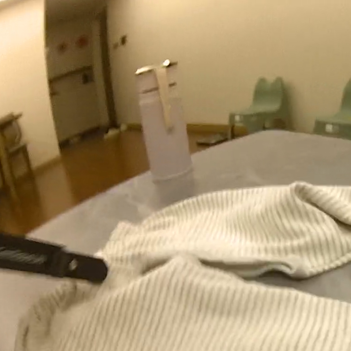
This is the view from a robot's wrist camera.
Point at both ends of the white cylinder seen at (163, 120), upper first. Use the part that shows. (157, 62) and (171, 178)
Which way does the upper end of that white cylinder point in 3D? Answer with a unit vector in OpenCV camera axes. [-0.20, -0.94, -0.28]
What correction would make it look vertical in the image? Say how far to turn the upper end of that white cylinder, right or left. Turn it 7 deg right
